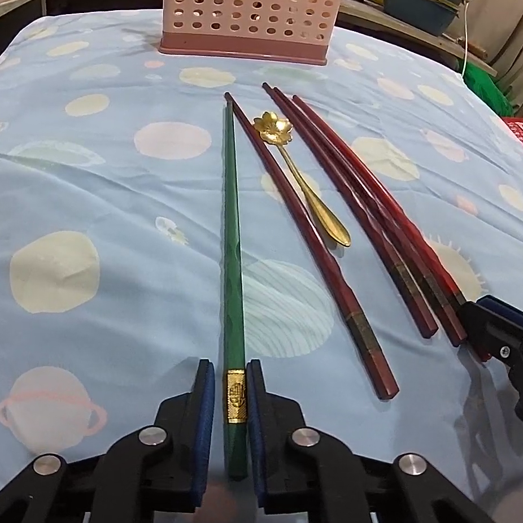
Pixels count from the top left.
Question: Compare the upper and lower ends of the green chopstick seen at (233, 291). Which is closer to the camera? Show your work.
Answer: Ends: upper (228, 101); lower (237, 479)
Axis, lower to upper (right, down, forward): x=-0.07, y=-0.79, z=0.61
Result: the lower end

